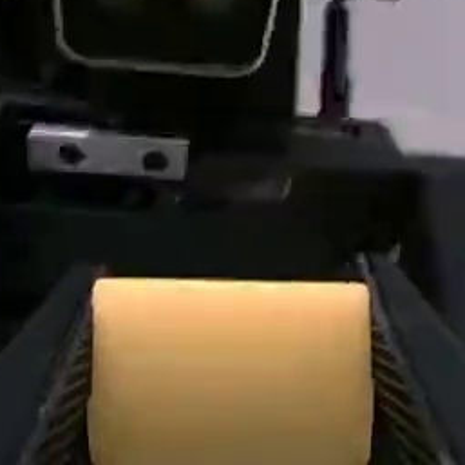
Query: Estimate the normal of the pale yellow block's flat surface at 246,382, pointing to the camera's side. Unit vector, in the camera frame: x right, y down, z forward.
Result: x=0.07, y=0.16, z=-0.99
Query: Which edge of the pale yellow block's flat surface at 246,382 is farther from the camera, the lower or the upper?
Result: the lower edge
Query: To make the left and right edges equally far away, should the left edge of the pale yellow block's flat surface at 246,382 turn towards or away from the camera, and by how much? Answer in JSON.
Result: {"turn": "away", "degrees": 5}
